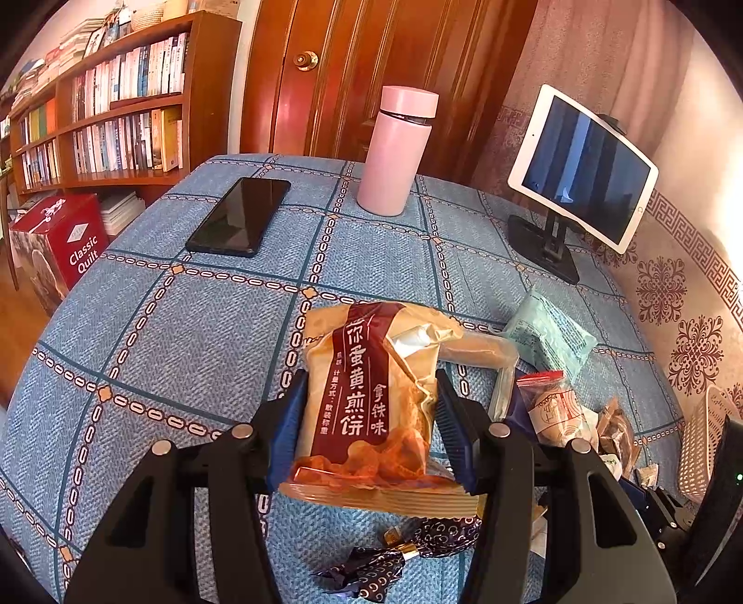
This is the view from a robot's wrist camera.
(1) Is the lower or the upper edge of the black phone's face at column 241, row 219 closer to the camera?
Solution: lower
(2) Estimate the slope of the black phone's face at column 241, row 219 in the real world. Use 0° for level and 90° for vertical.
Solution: 0°
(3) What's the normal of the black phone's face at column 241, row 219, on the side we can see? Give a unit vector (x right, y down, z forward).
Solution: (0.22, -0.67, -0.71)
